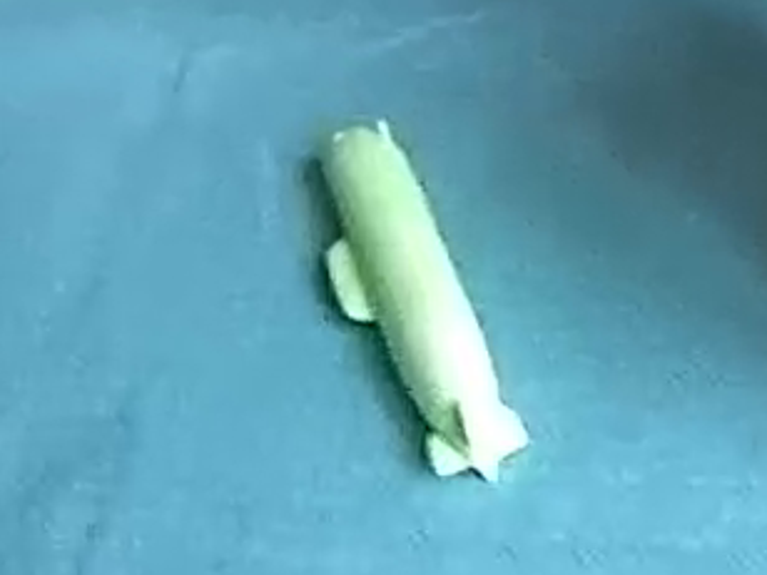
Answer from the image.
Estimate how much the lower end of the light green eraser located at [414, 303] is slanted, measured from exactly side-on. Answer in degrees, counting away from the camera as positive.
-39

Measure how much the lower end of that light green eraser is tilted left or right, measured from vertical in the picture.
right by 24°

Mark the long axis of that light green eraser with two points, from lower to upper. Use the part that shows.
[490, 476] and [339, 130]

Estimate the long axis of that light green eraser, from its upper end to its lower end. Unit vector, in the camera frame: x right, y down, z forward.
(0.30, 0.71, -0.63)

